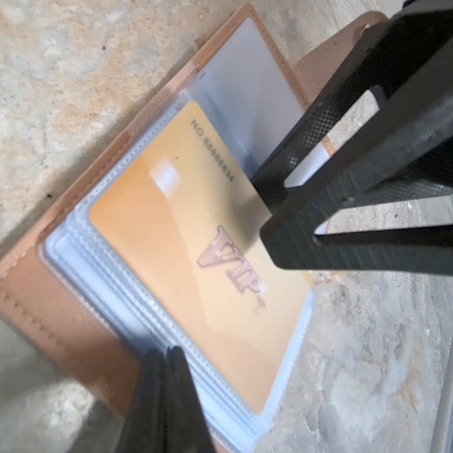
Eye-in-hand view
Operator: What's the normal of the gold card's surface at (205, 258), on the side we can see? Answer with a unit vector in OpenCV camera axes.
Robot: [0.69, -0.11, -0.71]
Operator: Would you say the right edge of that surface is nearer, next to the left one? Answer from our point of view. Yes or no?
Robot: no
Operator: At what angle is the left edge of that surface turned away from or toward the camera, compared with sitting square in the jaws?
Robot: toward the camera by 33°
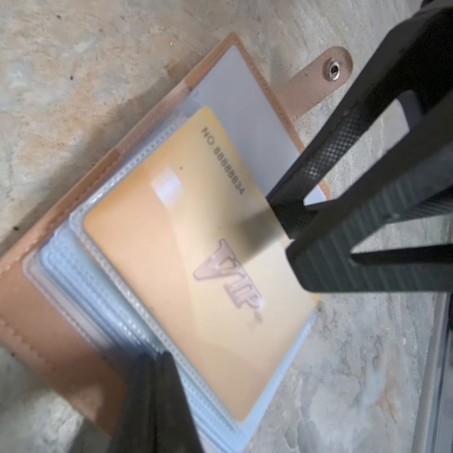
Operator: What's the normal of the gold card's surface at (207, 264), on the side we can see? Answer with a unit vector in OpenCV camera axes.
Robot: [0.63, 0.05, -0.78]
